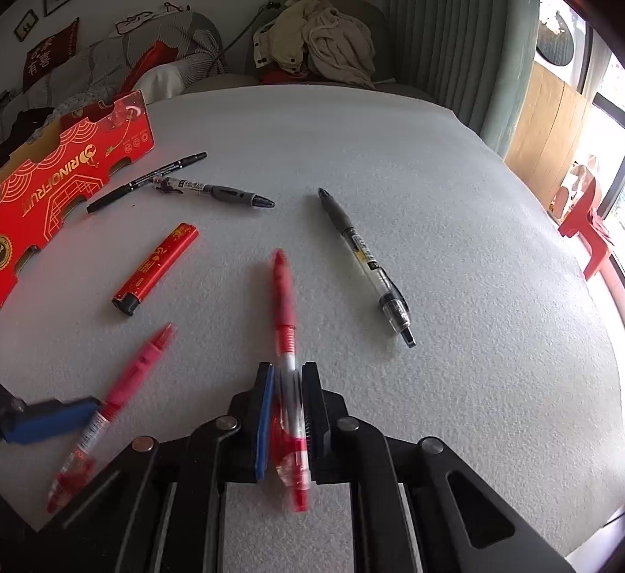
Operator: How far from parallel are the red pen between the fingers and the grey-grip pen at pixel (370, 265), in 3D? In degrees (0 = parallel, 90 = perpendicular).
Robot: 14 degrees.
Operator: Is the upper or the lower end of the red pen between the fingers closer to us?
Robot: Lower.
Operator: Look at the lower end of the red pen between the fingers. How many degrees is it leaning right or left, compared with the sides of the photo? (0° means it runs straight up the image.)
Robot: Right by 3 degrees.
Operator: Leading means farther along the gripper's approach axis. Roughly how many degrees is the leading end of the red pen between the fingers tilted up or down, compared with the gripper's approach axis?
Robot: Up by 39 degrees.
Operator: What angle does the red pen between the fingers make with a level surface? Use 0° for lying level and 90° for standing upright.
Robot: 3 degrees.
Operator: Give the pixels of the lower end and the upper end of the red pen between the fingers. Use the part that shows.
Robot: (293, 512) and (280, 249)
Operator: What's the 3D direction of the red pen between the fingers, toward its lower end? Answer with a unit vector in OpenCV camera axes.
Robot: [0.10, 0.77, -0.63]
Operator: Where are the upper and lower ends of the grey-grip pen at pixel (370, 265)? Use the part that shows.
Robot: (319, 189) and (414, 345)
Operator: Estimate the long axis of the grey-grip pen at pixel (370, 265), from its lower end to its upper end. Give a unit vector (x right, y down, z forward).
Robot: [-0.34, -0.77, 0.54]
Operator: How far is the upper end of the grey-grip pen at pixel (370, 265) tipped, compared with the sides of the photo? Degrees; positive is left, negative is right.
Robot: 31
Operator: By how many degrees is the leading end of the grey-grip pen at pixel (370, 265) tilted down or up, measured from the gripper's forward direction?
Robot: Up by 42 degrees.
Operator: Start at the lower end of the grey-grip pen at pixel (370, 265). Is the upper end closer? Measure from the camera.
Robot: No.
